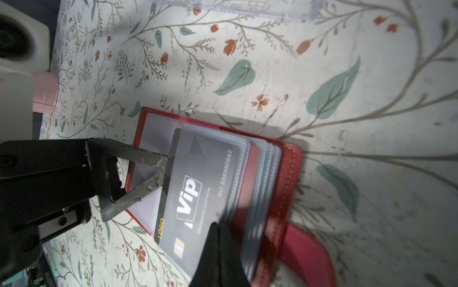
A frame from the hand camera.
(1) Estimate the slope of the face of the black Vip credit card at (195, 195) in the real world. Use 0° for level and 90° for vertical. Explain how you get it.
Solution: Normal (right, down, forward): x=-0.44, y=-0.09, z=-0.89
Up: x=-0.49, y=-0.06, z=-0.87
Result: 3°
